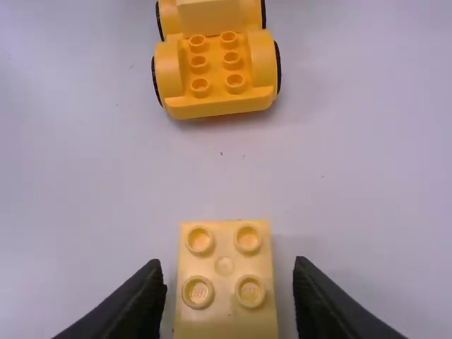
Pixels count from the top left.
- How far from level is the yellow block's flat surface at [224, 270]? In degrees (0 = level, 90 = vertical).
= 1°
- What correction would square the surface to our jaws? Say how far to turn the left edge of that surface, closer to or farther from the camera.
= turn it closer to the camera by 4°
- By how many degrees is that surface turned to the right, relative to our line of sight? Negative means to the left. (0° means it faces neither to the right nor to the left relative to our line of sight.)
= -5
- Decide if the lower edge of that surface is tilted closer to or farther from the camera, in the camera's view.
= closer
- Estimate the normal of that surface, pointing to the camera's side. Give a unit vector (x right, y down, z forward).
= x=-0.09, y=-0.49, z=-0.87
